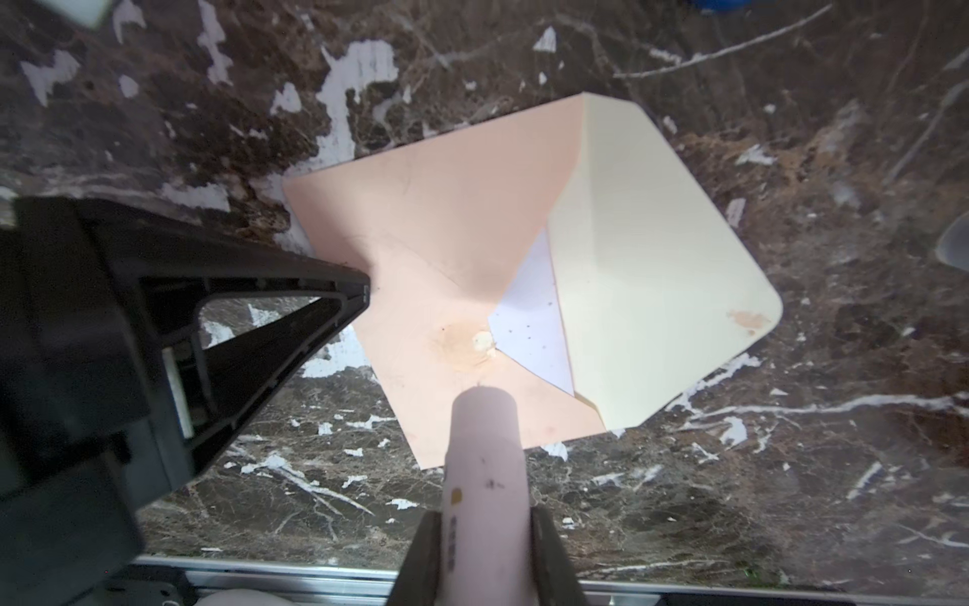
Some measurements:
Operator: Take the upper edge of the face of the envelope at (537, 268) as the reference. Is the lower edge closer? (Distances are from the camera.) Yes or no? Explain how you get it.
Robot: Normal (right, down, forward): x=0.03, y=0.51, z=-0.86
Result: No.
